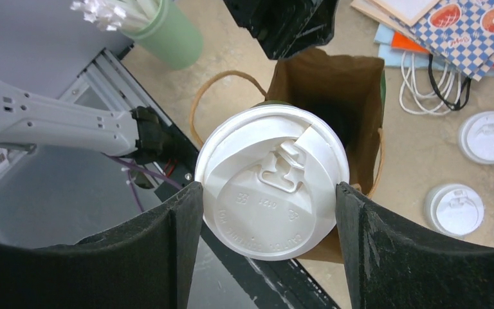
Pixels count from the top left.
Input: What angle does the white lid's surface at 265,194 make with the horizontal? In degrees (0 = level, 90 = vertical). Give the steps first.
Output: Normal (right, down, forward): [-0.12, 0.23, -0.97]
Up: [-0.28, -0.12, -0.95]
Result: 22°
